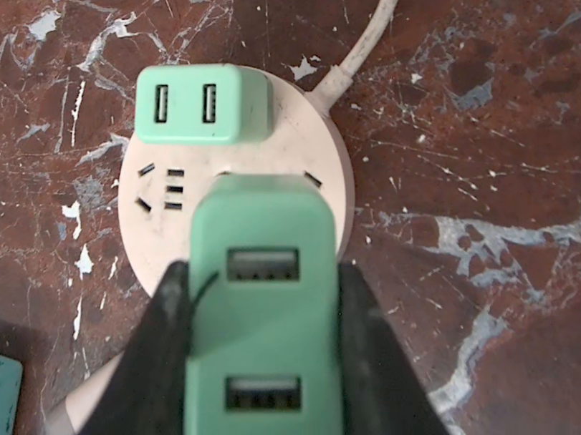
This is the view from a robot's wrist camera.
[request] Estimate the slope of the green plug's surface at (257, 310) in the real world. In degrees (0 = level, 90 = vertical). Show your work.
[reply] Normal (right, down, forward): [0.05, 0.15, -0.99]
Up: [-0.22, 0.11, -0.97]
Result: 16 degrees
